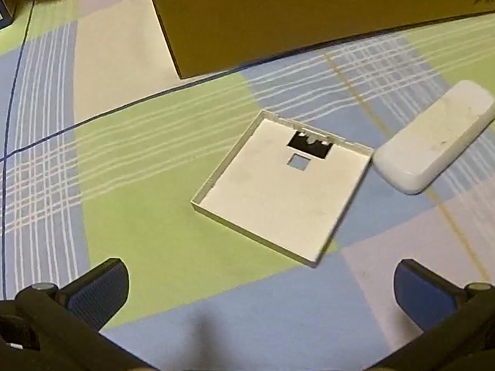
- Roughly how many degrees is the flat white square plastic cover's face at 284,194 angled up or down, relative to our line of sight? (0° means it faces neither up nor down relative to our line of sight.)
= Up by 31 deg.
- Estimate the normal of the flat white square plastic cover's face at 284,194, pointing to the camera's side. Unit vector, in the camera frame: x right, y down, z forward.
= [-0.14, -0.54, -0.83]
